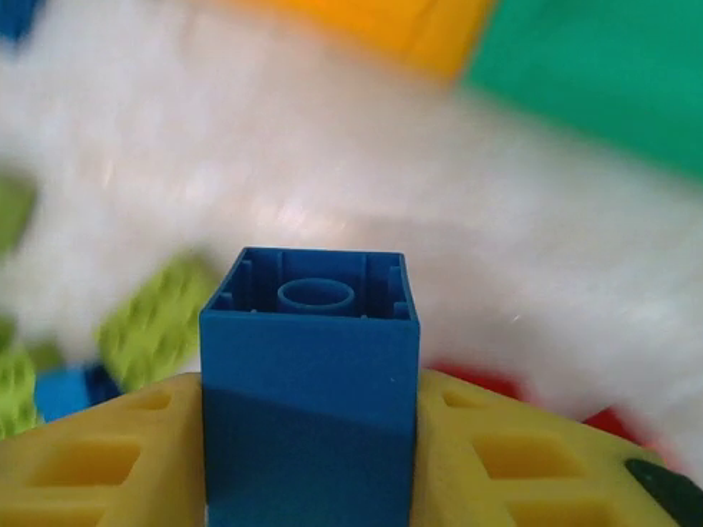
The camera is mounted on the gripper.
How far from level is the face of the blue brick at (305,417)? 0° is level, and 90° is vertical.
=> 12 degrees.
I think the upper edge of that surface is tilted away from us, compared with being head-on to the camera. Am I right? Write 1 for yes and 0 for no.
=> 0
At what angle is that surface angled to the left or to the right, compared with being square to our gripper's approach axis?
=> Left by 6 degrees.
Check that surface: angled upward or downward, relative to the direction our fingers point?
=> Up.
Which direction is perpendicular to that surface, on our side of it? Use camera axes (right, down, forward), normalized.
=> (-0.02, 0.28, -0.96)
